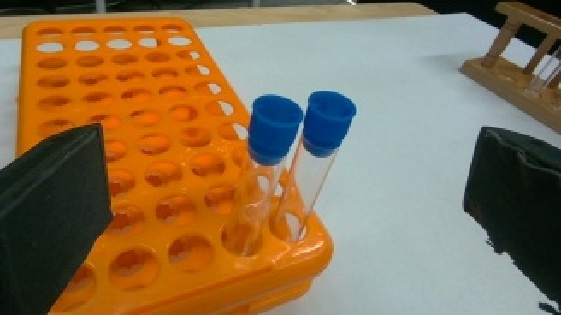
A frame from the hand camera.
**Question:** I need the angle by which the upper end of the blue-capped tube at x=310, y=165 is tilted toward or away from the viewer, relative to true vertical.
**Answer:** Toward by 2°.

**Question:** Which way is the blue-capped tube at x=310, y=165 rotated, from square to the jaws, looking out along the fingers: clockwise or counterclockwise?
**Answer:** CW.

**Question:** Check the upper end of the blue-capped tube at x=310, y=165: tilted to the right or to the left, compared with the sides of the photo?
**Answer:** Right.

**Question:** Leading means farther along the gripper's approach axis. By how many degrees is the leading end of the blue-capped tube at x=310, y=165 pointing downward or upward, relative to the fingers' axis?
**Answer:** Down by 67°.

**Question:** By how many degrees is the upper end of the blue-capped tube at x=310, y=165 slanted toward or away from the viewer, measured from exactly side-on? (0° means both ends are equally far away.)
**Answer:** Toward by 45°.

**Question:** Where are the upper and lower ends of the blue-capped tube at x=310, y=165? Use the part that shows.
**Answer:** x=336, y=92 and x=284, y=240

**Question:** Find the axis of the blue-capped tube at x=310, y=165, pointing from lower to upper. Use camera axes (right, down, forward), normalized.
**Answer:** [0.19, -0.70, -0.69]

